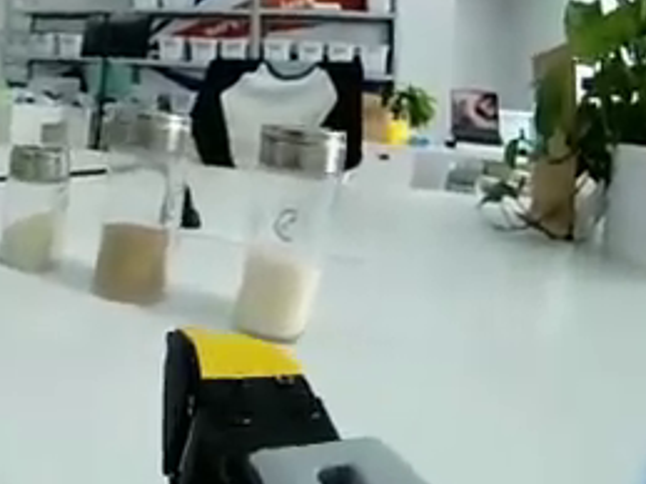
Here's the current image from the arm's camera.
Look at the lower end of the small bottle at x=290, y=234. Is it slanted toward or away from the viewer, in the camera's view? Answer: away
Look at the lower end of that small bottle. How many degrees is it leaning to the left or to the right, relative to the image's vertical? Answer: left by 10°
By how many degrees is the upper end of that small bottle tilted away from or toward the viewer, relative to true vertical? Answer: 0°
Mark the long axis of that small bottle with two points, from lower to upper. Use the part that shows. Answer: x=267, y=339 and x=304, y=128
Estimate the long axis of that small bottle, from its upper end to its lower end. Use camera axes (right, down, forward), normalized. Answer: (-0.15, 0.96, 0.22)
